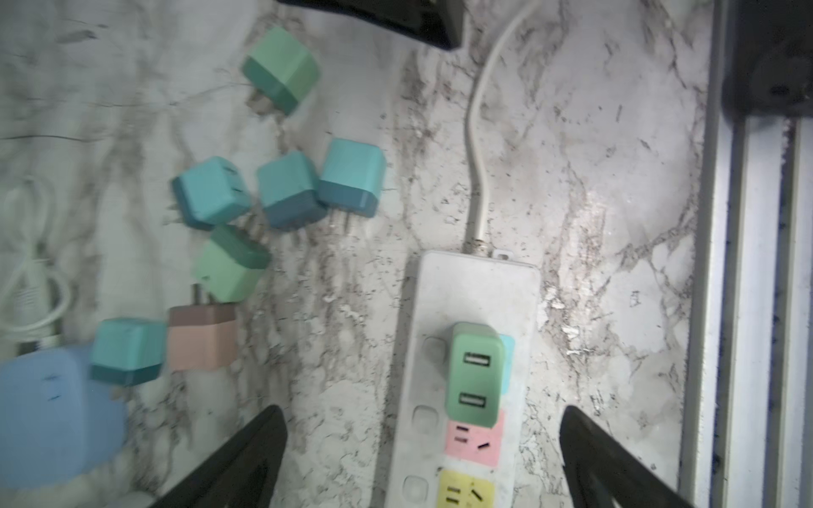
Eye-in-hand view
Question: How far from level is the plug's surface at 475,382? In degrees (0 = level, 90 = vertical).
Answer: 1°.

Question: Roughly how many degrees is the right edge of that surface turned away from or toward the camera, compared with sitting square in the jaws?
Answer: 8° toward.

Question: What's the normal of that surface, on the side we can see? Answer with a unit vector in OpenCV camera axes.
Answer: [-0.17, -0.08, -0.98]

